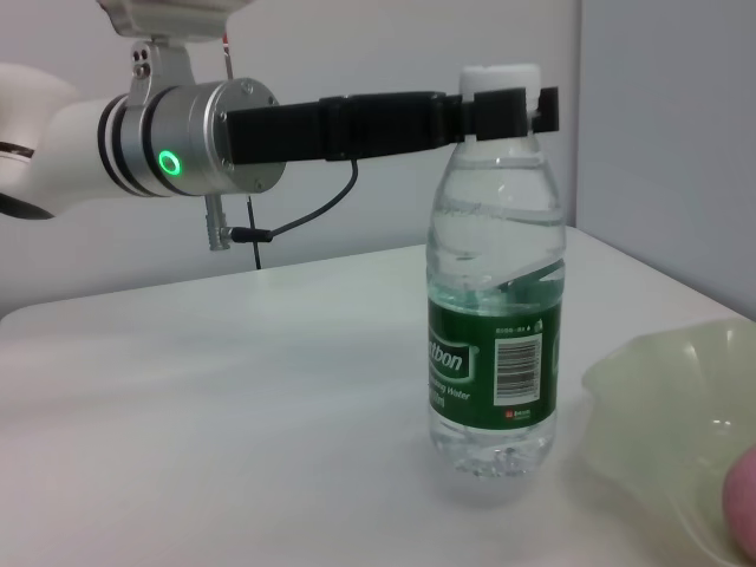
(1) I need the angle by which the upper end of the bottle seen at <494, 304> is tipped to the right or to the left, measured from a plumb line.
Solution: To the right by 1°
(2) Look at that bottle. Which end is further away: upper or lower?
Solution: The lower end
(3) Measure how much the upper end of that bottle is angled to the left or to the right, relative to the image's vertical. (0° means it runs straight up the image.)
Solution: To the right by 1°
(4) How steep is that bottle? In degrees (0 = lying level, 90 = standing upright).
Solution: 86°
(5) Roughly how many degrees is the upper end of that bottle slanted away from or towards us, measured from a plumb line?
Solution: Away from us by 4°
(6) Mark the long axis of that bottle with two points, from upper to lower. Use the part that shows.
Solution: <497, 133> and <493, 477>
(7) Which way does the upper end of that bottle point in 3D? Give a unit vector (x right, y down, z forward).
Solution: x=-0.04, y=-0.95, z=-0.31
